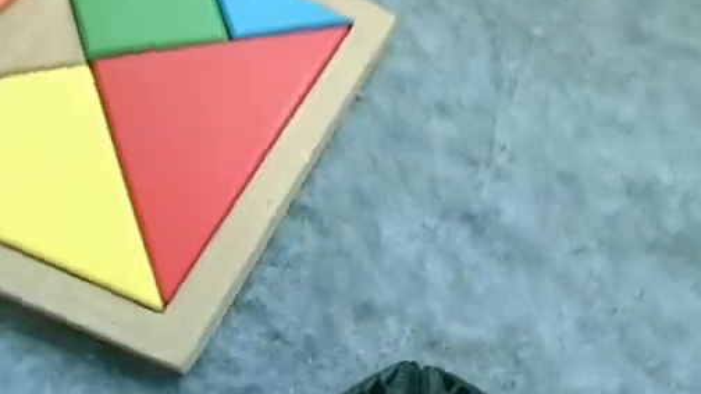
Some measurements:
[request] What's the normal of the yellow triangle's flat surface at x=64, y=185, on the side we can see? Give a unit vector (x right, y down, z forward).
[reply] (0.10, -0.43, -0.90)
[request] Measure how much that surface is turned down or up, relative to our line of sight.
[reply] 27 deg up
